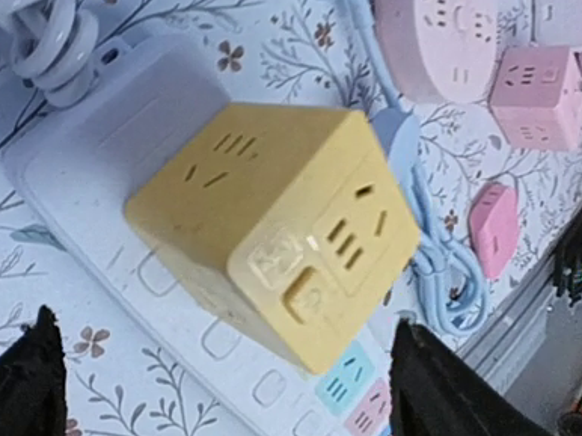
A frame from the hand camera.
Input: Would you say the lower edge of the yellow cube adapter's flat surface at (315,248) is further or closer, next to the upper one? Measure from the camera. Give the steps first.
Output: Normal (right, down, forward): x=0.66, y=0.19, z=-0.72
Result: Further
